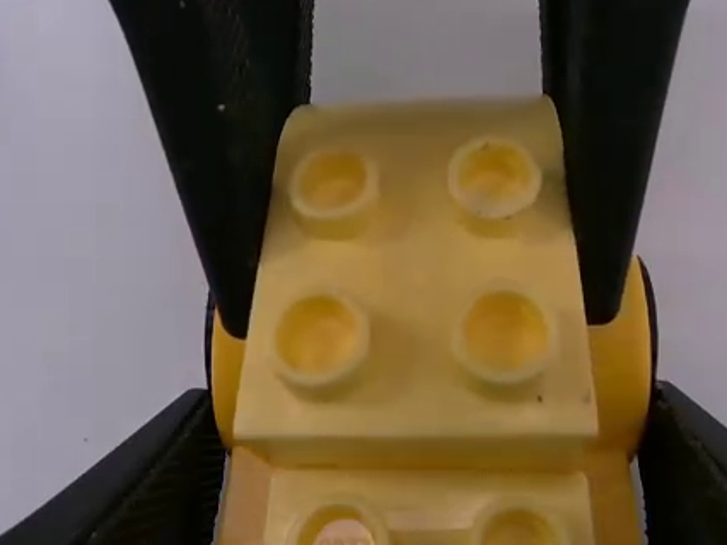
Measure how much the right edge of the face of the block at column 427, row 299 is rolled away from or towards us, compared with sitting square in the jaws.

Towards by 3 degrees

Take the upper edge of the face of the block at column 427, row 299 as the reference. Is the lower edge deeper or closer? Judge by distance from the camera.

Closer

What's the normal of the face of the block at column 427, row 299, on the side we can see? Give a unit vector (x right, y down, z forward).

[-0.15, -0.38, -0.91]

